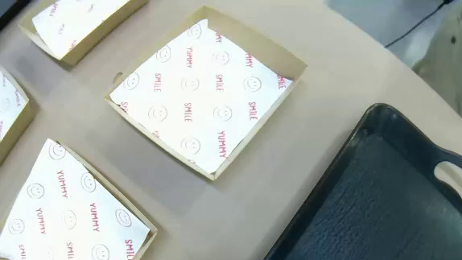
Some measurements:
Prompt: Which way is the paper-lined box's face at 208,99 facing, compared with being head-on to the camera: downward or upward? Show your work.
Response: Normal (right, down, forward): (0.04, -0.39, -0.92)
Result: up

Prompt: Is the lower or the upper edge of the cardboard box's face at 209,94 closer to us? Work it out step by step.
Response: Normal (right, down, forward): (0.04, -0.39, -0.92)
Result: lower

